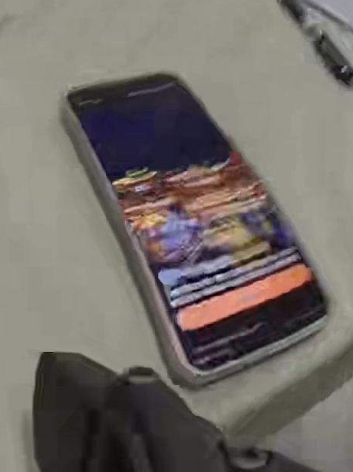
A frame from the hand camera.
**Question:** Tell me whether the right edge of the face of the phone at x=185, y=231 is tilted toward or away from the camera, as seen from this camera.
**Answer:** Away

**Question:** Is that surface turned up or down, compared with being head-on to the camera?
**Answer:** Up

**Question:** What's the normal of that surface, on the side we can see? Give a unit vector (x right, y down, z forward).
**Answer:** (0.26, -0.57, -0.78)

